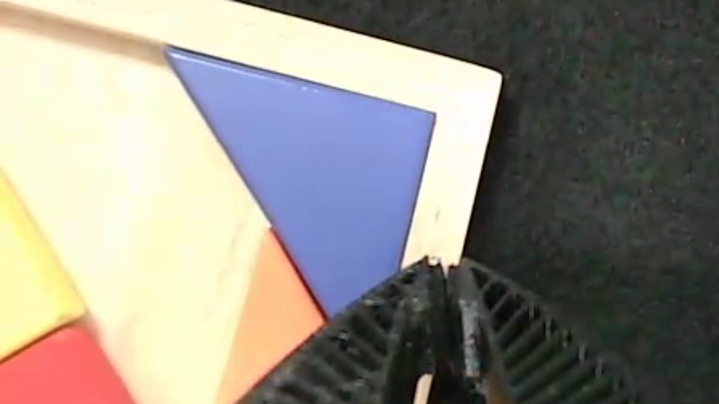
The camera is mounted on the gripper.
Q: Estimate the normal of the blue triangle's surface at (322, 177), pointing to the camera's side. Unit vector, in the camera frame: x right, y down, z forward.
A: [-0.11, 0.00, -0.99]
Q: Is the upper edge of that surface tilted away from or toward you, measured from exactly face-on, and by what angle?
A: 2 deg away.
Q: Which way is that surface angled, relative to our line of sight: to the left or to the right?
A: Left.
